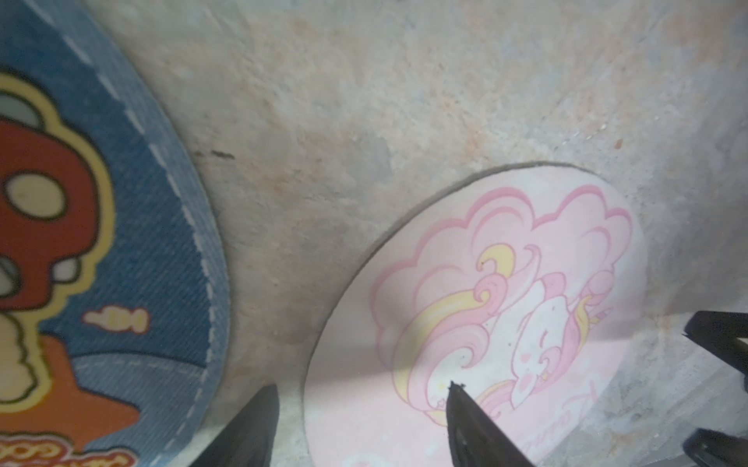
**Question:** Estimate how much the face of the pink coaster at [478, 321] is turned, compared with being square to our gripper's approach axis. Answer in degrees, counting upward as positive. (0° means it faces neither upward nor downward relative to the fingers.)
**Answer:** 6

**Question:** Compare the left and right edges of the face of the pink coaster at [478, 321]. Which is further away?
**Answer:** The right edge

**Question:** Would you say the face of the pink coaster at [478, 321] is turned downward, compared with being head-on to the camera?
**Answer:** Yep

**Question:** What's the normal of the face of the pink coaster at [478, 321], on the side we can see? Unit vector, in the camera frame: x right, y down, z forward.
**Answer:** x=0.29, y=0.32, z=-0.90

